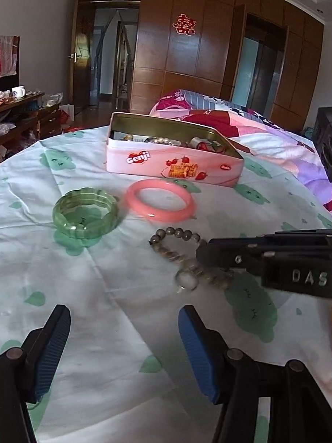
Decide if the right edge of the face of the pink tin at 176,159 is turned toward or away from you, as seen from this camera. Away from me
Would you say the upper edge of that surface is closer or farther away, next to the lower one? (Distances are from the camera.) Closer
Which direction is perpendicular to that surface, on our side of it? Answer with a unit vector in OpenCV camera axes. [0.15, 0.62, -0.77]
